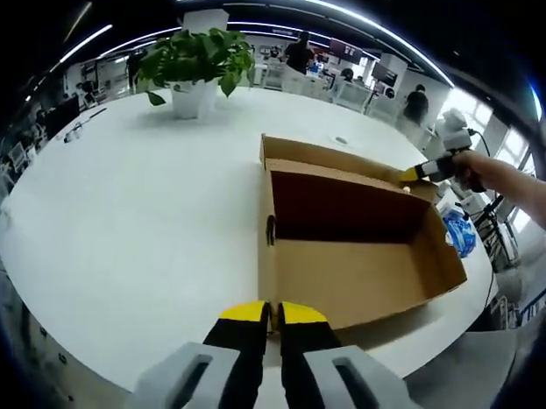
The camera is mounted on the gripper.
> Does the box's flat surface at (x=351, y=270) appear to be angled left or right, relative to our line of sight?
Right.
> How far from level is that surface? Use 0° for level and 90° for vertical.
1°.
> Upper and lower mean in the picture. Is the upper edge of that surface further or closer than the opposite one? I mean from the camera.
Further.
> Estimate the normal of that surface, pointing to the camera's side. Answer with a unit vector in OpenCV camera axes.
[0.18, -0.67, -0.72]
